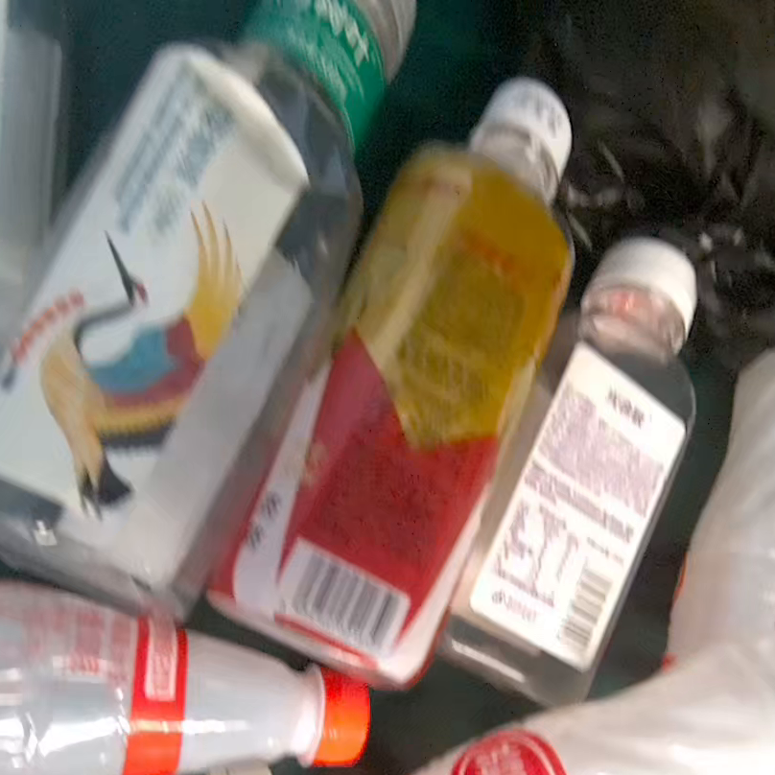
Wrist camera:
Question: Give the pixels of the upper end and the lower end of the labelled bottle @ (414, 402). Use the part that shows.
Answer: (532, 78) and (319, 662)

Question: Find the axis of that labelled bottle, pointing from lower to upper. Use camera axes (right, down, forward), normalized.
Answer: [0.36, -0.85, 0.38]

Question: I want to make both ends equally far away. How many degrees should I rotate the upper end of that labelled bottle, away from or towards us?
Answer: Turn it towards us by 27 deg.

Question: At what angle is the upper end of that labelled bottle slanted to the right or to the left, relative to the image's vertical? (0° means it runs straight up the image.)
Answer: Right by 20 deg.

